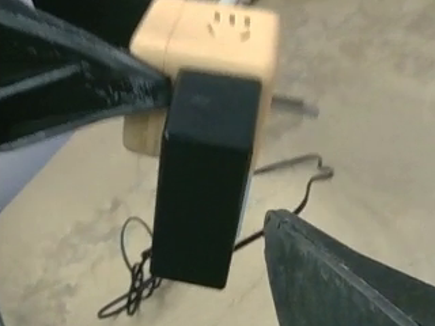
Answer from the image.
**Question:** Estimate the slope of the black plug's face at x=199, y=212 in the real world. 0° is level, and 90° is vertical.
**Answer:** 74 deg

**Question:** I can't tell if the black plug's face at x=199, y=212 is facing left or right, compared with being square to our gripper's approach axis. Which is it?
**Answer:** Left

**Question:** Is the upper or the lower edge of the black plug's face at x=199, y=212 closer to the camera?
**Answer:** The upper edge

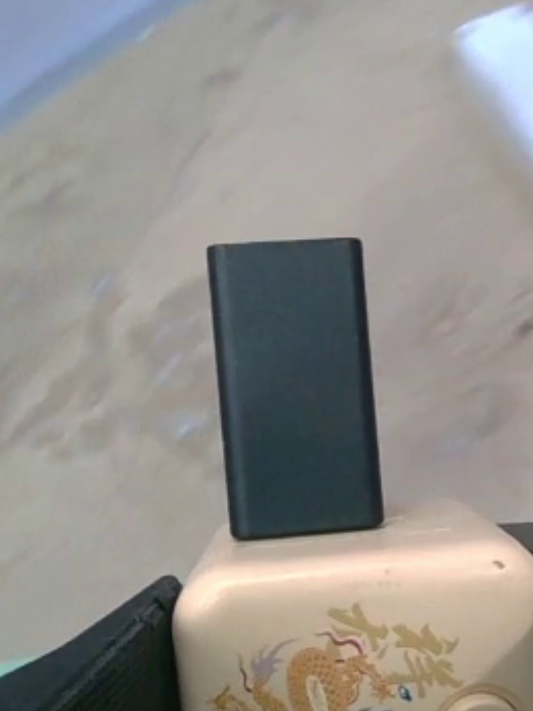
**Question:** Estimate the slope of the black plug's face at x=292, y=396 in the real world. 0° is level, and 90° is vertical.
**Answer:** 29 deg

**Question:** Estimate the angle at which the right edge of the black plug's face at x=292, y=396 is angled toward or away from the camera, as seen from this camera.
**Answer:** 2 deg toward the camera

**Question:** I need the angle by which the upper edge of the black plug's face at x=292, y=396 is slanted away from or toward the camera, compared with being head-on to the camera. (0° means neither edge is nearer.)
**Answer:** 1 deg away from the camera

